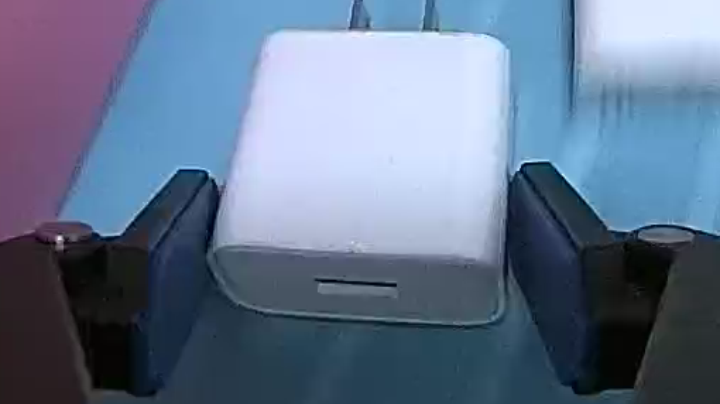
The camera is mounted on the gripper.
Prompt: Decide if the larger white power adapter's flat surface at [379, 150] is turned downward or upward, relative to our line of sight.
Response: Upward

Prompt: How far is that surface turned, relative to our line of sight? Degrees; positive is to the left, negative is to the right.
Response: 6

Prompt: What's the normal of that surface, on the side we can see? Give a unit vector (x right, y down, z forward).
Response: (-0.11, -0.47, -0.88)

